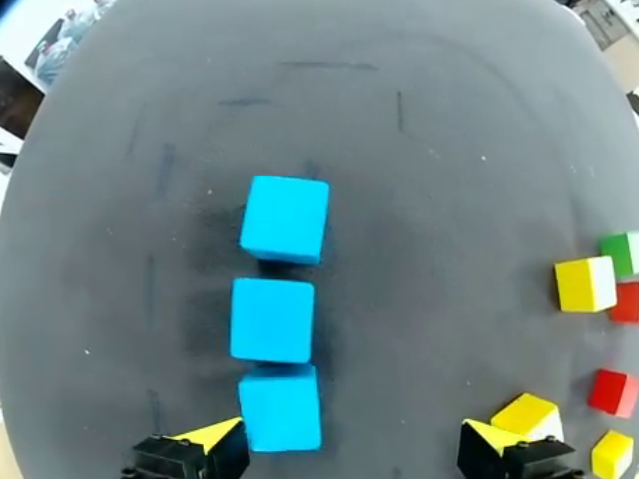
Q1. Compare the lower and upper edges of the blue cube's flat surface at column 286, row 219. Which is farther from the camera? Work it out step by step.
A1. Normal (right, down, forward): [0.02, -0.23, -0.97]
Result: The upper edge.

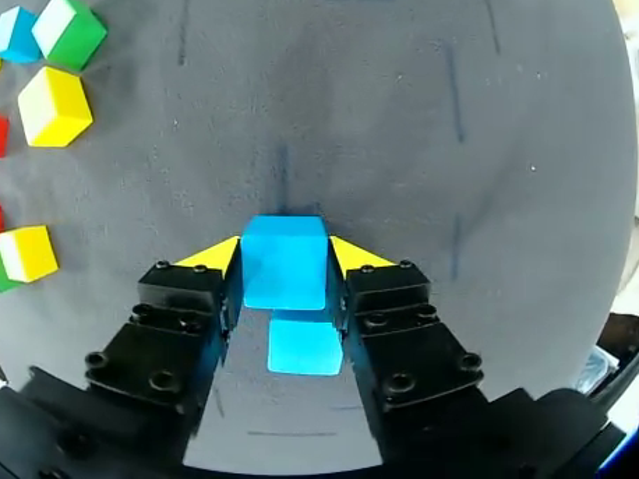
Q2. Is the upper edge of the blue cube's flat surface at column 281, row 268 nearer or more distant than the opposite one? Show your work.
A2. Normal (right, down, forward): [0.04, 0.31, -0.95]
Result: Nearer.

